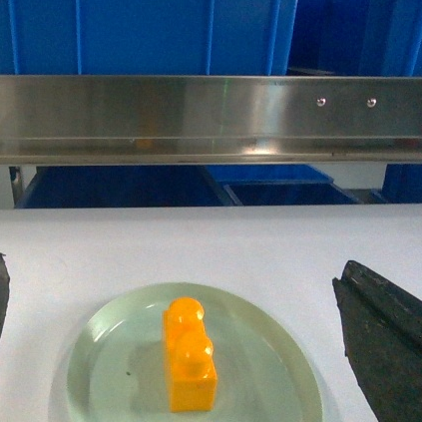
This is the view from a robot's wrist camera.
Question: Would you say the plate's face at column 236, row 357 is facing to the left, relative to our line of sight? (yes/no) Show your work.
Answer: Normal (right, down, forward): [0.12, -0.83, -0.55]
Result: no

